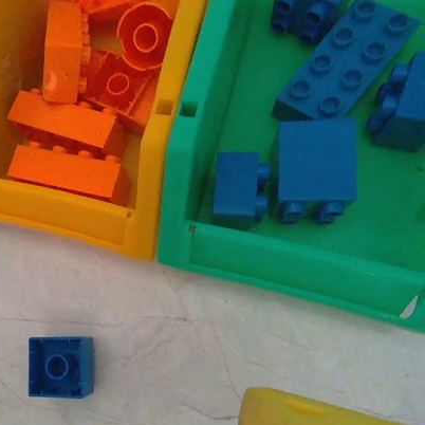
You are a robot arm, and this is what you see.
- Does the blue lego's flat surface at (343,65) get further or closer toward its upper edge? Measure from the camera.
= Further
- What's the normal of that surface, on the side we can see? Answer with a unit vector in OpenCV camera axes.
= [-0.02, -0.25, -0.97]
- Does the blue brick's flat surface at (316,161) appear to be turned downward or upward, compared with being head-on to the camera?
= Up
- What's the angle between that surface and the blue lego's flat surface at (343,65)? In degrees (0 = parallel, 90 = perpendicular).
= 0 deg
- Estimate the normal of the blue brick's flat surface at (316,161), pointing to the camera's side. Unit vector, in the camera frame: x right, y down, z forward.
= [-0.02, -0.25, -0.97]
